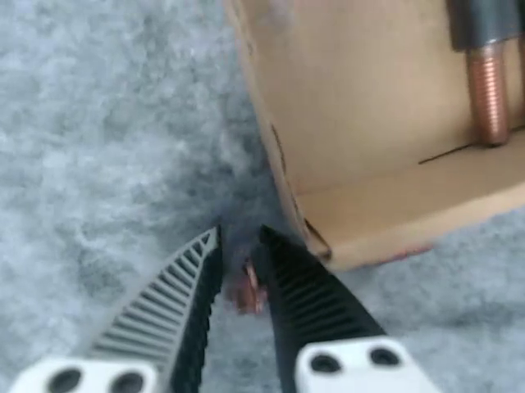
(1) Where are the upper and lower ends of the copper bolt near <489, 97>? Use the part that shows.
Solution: <482, 46> and <495, 146>
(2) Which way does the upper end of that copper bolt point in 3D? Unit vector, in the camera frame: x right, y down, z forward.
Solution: x=-0.19, y=-0.97, z=-0.12
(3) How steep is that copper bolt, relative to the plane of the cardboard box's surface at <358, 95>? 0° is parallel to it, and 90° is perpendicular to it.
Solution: 1 degree
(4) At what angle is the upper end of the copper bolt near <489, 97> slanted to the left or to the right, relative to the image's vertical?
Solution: left by 7 degrees
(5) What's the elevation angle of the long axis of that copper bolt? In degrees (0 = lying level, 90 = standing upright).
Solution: 1 degree
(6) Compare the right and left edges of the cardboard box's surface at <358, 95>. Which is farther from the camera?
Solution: right
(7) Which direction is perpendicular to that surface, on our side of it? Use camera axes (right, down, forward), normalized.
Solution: x=0.10, y=0.12, z=-0.99
